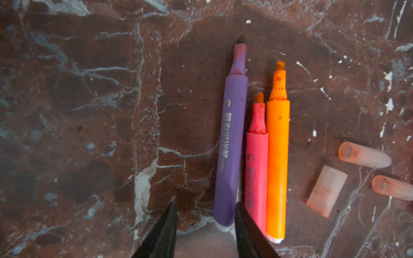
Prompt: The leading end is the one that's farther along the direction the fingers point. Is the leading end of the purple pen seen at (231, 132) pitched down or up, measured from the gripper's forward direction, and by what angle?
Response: 67 deg up

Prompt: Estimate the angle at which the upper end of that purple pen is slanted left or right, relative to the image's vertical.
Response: 6 deg right

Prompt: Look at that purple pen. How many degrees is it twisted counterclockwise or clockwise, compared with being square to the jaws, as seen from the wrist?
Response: 6 deg clockwise

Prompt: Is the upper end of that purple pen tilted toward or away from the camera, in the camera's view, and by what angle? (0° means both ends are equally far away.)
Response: 6 deg toward

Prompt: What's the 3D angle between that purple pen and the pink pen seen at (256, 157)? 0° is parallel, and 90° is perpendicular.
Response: 5 deg

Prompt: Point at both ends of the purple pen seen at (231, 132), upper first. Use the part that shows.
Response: (241, 35) and (221, 230)

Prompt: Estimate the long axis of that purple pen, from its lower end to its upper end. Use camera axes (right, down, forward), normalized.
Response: (0.09, -0.99, -0.07)

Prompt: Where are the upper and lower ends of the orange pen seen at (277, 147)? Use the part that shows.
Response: (279, 61) and (275, 243)

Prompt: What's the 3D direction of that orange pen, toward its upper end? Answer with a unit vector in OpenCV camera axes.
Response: (-0.01, -1.00, -0.06)

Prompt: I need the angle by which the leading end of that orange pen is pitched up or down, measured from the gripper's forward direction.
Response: 67 deg up

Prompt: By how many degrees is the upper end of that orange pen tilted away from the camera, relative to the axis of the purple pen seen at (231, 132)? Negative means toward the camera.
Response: -2

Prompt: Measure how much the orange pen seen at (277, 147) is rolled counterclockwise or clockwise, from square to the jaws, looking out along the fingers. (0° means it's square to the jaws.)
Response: 0 deg

